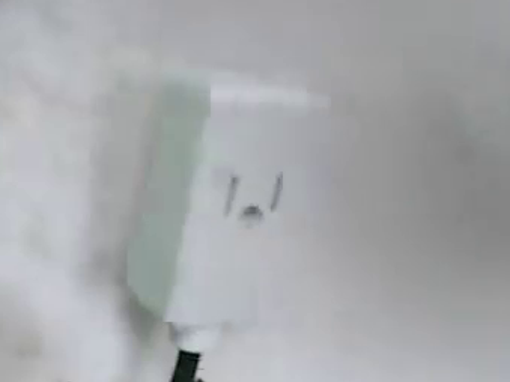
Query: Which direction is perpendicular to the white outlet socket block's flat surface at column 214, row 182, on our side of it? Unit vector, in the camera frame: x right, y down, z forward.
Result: [0.17, 0.18, -0.97]
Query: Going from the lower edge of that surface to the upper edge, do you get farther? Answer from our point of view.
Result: No
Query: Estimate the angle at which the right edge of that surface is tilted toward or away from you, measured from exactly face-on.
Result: Away by 7 deg
